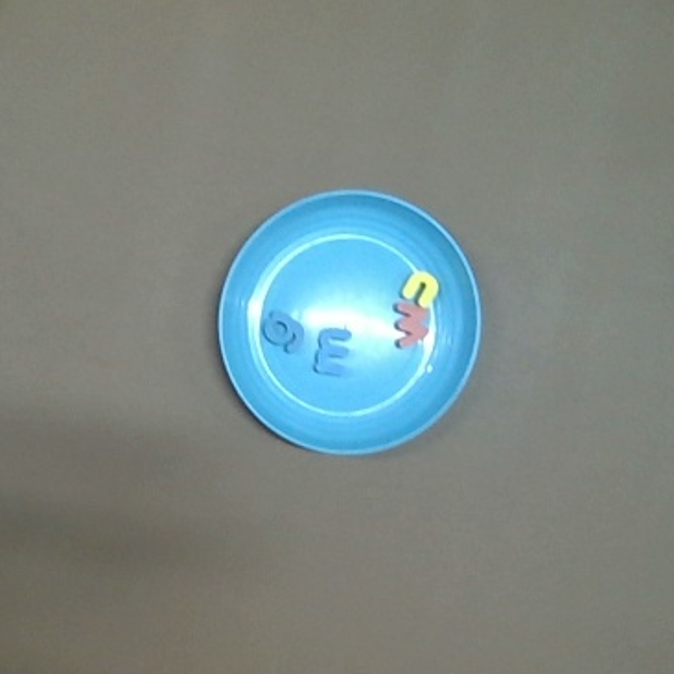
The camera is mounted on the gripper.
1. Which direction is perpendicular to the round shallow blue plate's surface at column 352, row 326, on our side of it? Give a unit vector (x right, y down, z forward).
x=0.10, y=-0.05, z=-0.99
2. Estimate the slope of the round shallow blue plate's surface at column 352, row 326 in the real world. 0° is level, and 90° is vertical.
1 deg
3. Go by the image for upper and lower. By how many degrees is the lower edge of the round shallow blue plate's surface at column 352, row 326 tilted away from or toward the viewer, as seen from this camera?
toward the viewer by 4 deg
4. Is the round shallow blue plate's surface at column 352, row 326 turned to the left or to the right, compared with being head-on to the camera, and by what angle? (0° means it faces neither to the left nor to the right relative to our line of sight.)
to the right by 7 deg
